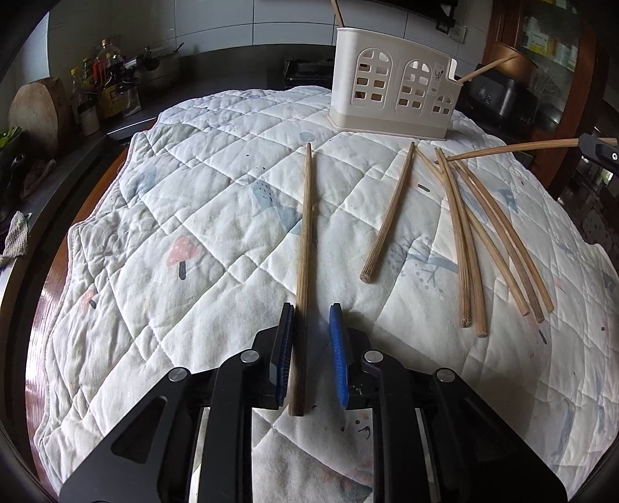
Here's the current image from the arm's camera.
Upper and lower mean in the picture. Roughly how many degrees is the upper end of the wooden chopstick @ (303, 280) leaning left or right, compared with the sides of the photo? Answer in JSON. {"direction": "right", "degrees": 3}
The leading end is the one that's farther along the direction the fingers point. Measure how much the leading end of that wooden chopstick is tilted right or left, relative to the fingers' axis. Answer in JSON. {"direction": "right", "degrees": 2}
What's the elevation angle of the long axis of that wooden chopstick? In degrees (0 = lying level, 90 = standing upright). 1 degree.
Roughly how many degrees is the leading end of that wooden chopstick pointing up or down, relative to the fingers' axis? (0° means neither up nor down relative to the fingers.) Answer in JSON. {"direction": "up", "degrees": 37}
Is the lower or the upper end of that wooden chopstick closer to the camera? Lower.
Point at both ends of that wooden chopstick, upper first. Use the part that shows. (311, 143) and (296, 416)
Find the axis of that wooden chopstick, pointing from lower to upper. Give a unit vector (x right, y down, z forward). x=0.03, y=-0.79, z=0.61
